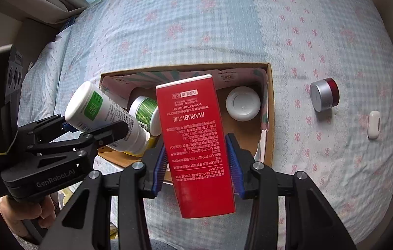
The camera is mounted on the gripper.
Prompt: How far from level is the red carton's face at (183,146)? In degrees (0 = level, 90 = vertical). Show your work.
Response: Normal (right, down, forward): (-0.16, 0.02, -0.99)
Up: (-0.34, 0.05, -0.94)
Result: 11°

